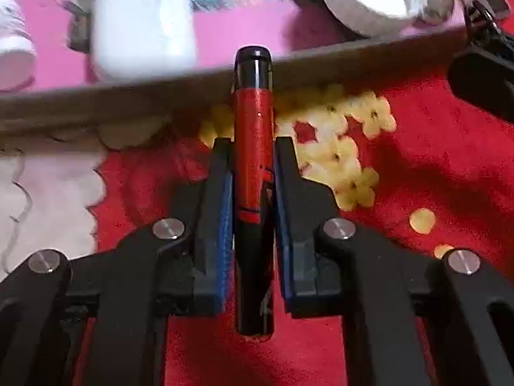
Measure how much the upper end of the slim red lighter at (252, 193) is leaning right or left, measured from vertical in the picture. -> Left by 1 degree.
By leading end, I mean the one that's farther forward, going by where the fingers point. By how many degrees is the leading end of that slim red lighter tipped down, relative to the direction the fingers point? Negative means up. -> -56
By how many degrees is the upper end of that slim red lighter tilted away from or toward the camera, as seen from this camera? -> Toward the camera by 2 degrees.
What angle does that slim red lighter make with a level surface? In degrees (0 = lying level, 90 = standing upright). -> 12 degrees.
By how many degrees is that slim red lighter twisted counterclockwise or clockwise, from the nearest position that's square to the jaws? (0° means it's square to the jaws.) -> Counterclockwise by 1 degree.
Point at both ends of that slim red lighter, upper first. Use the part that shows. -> (250, 46) and (255, 339)
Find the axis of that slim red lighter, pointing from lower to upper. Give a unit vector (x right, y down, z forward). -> [-0.02, -1.00, -0.03]
